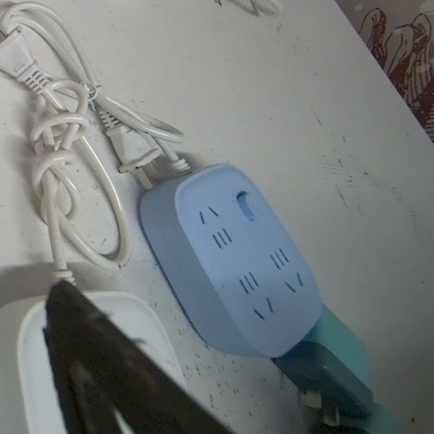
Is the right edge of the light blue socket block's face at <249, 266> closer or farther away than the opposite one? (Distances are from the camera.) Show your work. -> Normal (right, down, forward): [0.81, -0.28, -0.51]
Result: farther away
